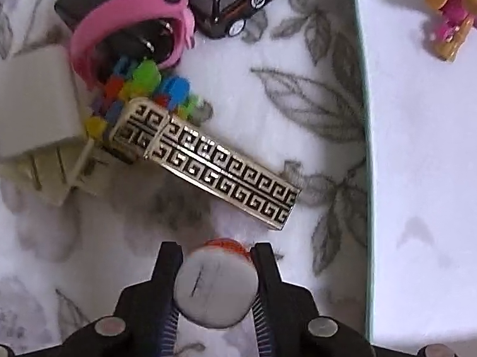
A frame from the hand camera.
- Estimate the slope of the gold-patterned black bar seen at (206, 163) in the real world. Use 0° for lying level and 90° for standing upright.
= 30°
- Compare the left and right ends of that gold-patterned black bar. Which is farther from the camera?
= The right end
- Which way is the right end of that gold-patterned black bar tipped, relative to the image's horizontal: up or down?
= Down
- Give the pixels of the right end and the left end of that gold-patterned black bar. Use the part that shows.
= (292, 209) and (120, 116)
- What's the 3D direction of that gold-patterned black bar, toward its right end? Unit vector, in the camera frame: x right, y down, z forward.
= x=0.82, y=0.45, z=0.35
